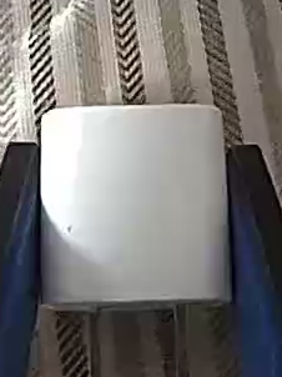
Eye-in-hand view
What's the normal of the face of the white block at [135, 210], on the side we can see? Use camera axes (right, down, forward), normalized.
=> x=0.05, y=-0.19, z=-0.98
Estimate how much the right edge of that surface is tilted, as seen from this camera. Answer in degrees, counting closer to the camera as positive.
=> -3
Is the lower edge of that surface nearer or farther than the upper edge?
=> Nearer.
